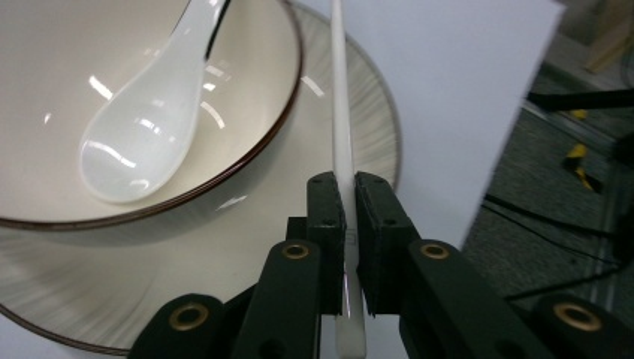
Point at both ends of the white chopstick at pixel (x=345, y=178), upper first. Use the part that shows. (x=333, y=0) and (x=357, y=358)
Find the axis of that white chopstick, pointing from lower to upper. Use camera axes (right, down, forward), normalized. [-0.02, -0.88, 0.47]
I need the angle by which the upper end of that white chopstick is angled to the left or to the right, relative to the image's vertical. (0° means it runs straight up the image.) Left by 4°
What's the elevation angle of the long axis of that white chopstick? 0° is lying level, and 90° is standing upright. 3°
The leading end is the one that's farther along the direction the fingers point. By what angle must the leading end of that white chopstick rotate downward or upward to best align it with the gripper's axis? Turn it down by 44°
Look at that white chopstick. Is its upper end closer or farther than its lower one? Farther
